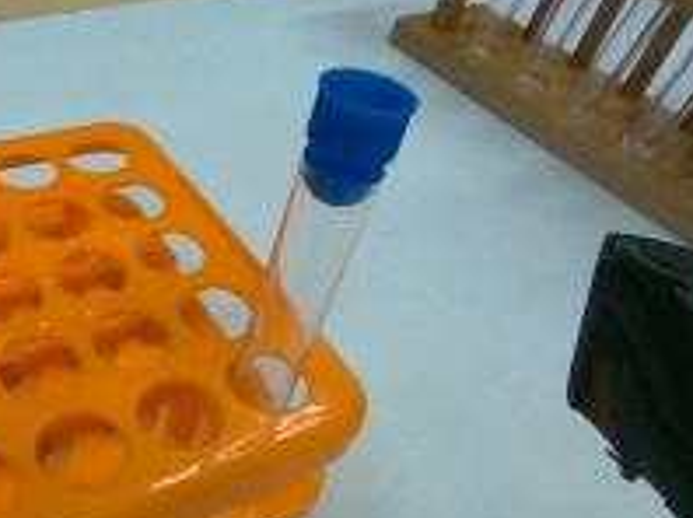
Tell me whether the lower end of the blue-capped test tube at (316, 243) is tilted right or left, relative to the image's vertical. left
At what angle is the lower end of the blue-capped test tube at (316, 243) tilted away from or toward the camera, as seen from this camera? away from the camera by 38 degrees
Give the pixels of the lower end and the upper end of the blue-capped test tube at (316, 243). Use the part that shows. (256, 408) and (377, 73)
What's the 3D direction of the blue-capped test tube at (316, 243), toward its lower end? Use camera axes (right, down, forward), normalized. x=-0.29, y=0.75, z=0.60
